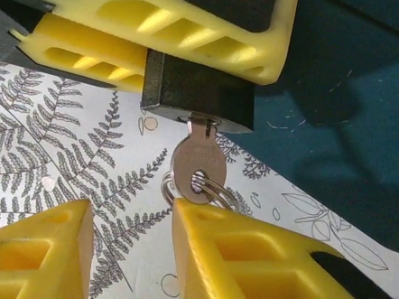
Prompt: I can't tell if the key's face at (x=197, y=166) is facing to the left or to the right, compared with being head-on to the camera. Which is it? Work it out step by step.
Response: Normal (right, down, forward): x=0.56, y=0.12, z=-0.82
Result: to the right

